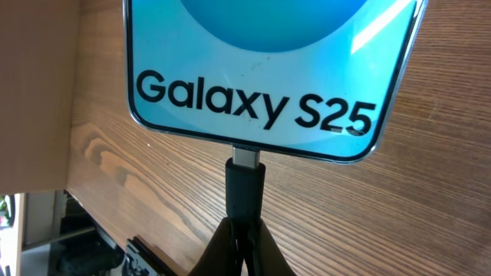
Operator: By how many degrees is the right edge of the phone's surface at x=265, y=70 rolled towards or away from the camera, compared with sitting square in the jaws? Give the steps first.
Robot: Normal (right, down, forward): x=-0.16, y=0.31, z=-0.94
Line between the fingertips: x=1.00, y=0.01, z=0.00
Result: towards the camera by 9°
